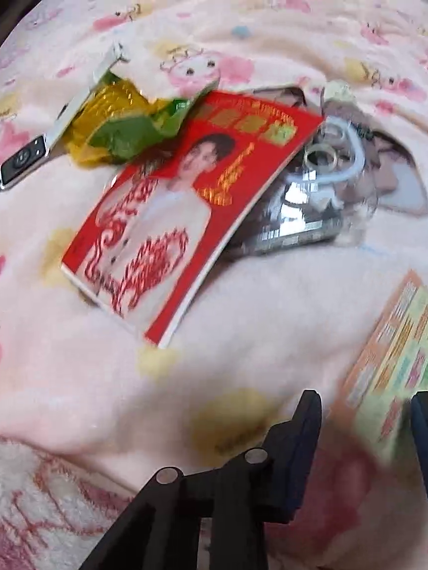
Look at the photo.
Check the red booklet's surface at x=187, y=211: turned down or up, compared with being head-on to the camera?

up

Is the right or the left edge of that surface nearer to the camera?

the right edge

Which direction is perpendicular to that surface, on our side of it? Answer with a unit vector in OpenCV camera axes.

[-0.29, -0.31, -0.90]

